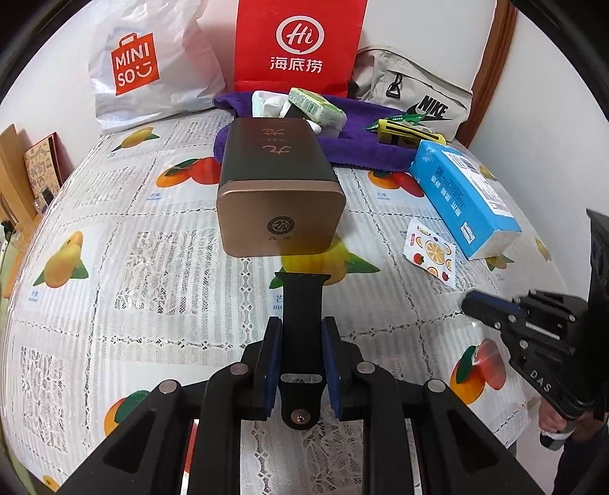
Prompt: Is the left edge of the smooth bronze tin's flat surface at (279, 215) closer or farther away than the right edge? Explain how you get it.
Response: Normal (right, down, forward): x=0.19, y=0.76, z=-0.62
Result: Closer.

